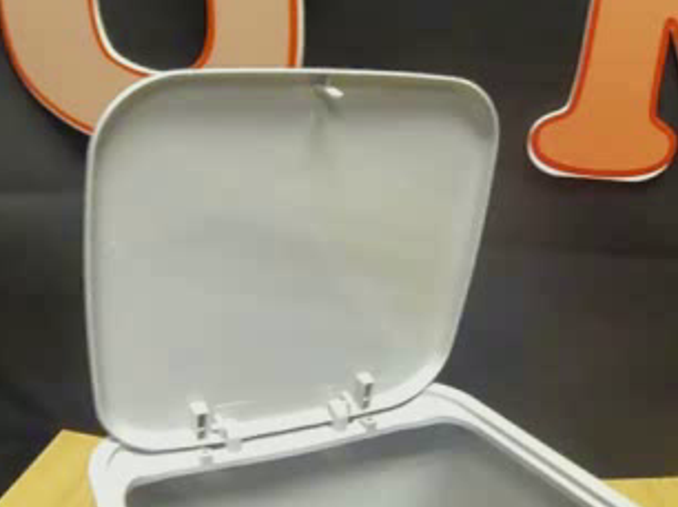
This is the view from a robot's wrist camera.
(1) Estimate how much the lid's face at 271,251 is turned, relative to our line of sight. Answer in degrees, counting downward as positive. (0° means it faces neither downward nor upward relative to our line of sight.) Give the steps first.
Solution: Normal (right, down, forward): [0.47, 0.42, -0.77]
Result: 27
